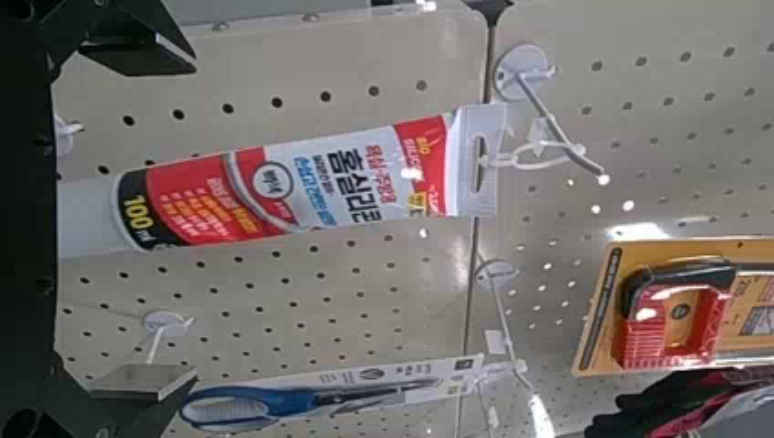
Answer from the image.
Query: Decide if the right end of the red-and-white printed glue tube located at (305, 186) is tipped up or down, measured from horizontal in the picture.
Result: Up.
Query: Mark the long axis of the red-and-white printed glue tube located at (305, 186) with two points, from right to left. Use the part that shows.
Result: (510, 156) and (52, 224)
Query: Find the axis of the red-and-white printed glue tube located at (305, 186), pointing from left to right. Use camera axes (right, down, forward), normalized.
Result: x=0.98, y=-0.16, z=0.08
